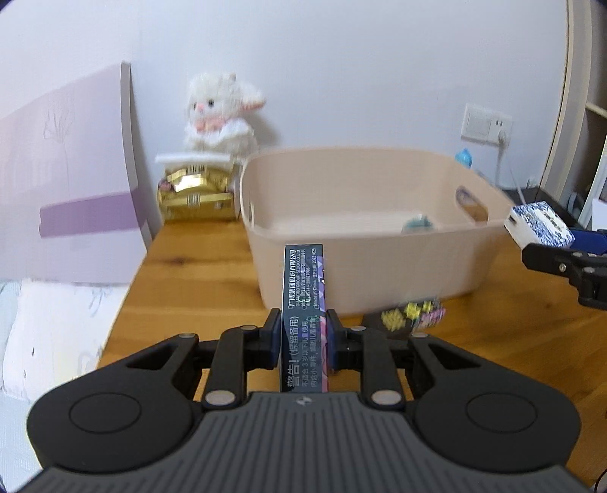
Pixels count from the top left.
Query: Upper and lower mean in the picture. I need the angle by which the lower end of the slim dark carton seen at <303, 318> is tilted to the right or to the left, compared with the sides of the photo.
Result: To the right by 1°
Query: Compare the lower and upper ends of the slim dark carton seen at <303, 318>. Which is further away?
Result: The upper end
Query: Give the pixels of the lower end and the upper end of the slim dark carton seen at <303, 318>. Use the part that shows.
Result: <303, 392> and <302, 244>
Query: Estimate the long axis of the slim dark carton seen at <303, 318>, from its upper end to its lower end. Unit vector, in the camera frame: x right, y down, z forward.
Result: [0.01, 0.70, -0.71]
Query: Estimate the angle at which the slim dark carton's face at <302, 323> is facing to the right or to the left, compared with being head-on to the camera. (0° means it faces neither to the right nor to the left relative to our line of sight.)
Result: To the left by 3°
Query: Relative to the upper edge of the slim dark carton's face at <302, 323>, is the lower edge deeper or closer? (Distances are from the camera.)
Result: Closer
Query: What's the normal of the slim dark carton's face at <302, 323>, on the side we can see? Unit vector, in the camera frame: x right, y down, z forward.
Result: [-0.04, -0.71, -0.70]
